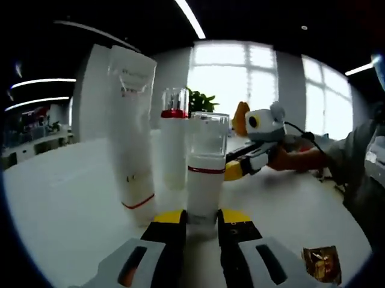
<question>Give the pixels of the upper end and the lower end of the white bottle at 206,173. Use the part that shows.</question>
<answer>209,112 and 201,233</answer>
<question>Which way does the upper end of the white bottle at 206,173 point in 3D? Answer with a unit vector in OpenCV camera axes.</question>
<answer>(0.04, -0.99, -0.14)</answer>
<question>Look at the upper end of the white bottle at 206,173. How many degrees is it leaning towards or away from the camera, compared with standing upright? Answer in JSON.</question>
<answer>{"direction": "away", "degrees": 3}</answer>
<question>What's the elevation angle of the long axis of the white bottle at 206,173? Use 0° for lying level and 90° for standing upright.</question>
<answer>87 degrees</answer>
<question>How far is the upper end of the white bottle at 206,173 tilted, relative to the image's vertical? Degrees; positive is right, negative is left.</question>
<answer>4</answer>
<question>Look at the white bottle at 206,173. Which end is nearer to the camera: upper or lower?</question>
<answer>upper</answer>
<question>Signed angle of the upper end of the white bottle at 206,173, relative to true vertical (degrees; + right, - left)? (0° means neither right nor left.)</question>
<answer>-1</answer>
